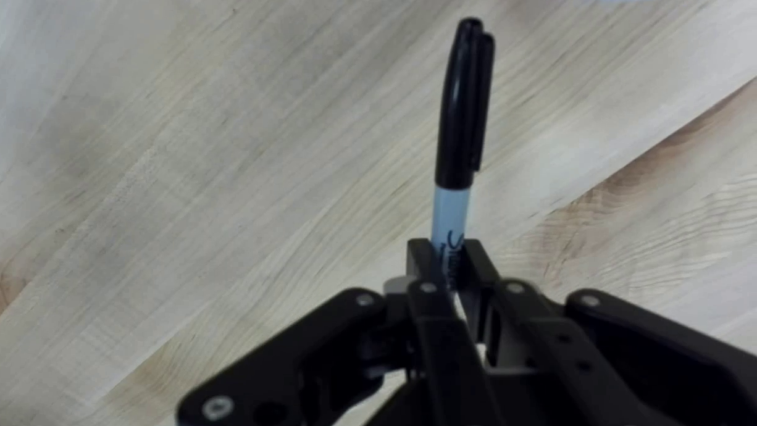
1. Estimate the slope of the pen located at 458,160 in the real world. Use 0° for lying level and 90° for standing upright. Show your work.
Ends: lower 440,288; upper 478,18
Axis, upper to lower (right, down, forward): [-0.05, 0.90, 0.42]
Up: [-0.02, 0.45, -0.89]
Result: 2 degrees.
